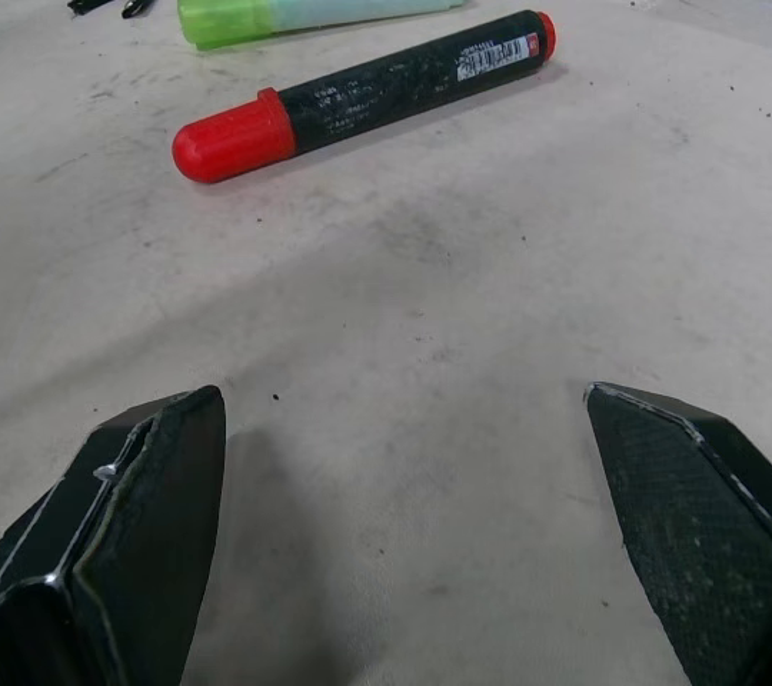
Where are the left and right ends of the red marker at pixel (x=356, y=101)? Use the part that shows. (x=174, y=162) and (x=555, y=36)
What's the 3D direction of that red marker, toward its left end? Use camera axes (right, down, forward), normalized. x=-0.88, y=0.38, z=-0.27
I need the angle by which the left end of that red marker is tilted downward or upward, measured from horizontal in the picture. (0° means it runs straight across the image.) Down by 18°
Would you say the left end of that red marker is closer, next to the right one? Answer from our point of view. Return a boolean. True
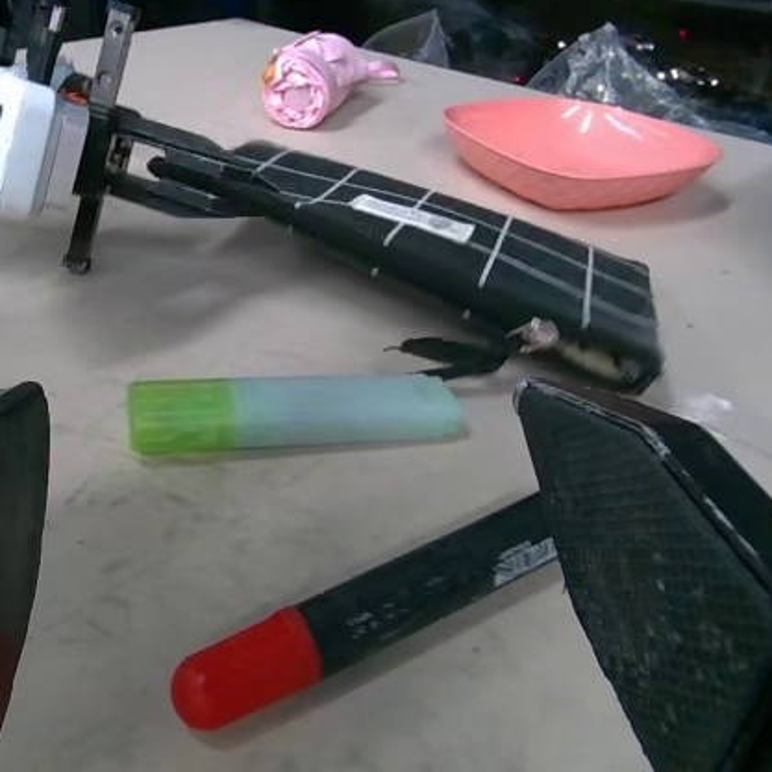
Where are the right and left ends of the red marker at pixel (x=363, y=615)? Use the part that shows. (x=553, y=519) and (x=175, y=708)
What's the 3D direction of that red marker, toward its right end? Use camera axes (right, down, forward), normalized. x=0.77, y=-0.29, z=0.56
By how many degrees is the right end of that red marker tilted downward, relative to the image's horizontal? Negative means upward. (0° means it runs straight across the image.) -26
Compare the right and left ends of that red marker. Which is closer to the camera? Left
